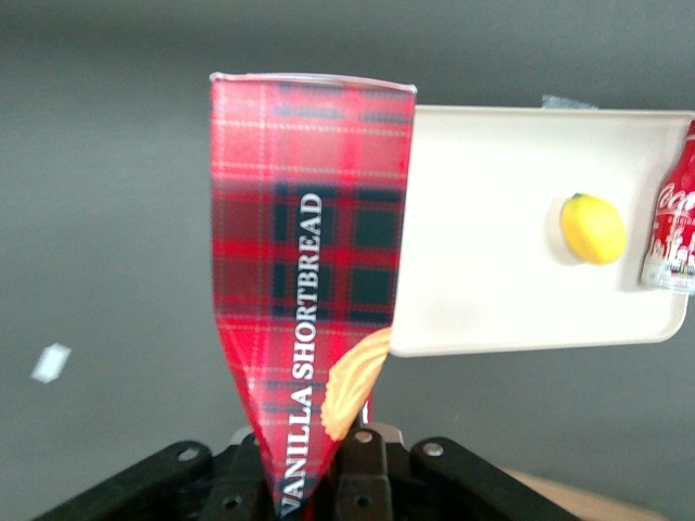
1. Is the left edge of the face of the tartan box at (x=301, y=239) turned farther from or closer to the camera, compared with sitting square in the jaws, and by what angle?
4° closer
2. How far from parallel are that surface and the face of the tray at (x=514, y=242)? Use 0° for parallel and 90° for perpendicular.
4°
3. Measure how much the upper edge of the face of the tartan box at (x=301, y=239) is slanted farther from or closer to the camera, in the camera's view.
5° closer
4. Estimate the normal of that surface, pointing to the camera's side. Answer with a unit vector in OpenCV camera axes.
[0.07, 0.14, -0.99]
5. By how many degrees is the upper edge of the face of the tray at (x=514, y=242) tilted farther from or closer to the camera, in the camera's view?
8° closer
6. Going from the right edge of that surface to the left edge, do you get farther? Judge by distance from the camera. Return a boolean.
False
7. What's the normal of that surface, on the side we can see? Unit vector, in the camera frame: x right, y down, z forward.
[0.13, 0.17, -0.98]
